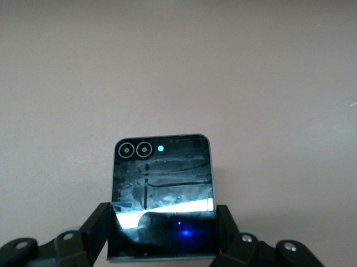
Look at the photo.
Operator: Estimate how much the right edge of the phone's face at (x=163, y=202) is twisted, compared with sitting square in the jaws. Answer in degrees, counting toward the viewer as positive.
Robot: 4
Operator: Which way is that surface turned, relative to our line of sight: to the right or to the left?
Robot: Left.
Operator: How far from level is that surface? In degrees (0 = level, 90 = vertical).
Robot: 9 degrees.
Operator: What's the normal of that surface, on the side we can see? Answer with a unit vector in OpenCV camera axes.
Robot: x=-0.07, y=-0.36, z=-0.93
